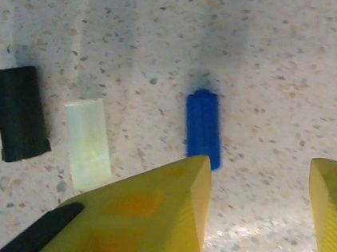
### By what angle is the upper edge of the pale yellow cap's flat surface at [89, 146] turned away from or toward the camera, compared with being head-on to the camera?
18 degrees toward

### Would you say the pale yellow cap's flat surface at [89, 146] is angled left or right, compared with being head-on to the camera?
left

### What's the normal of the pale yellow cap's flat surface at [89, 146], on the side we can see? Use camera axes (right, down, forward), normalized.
(-0.13, 0.24, -0.96)

